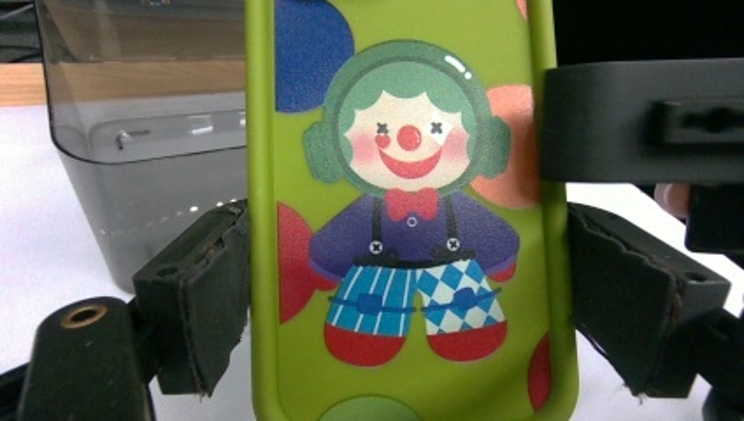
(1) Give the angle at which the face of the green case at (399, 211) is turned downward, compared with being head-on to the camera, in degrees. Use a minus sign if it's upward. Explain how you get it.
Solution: Normal (right, down, forward): x=0.04, y=-0.07, z=-1.00
Result: -4
